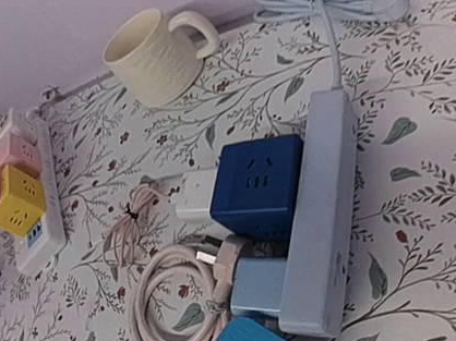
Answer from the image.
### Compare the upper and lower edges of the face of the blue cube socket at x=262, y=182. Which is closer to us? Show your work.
Normal (right, down, forward): (-0.51, -0.45, -0.74)
Result: the lower edge

